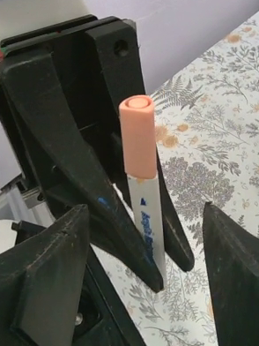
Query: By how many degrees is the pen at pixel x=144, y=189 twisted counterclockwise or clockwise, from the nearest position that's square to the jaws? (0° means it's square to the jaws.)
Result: counterclockwise by 6°
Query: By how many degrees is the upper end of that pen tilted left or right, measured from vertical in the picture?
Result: left by 9°
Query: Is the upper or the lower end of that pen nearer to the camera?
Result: upper
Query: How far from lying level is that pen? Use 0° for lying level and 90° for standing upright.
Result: 71°
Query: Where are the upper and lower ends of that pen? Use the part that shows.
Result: x=130, y=96 and x=160, y=284
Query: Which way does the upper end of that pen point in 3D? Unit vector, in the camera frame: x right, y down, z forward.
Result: x=-0.14, y=-0.72, z=-0.67
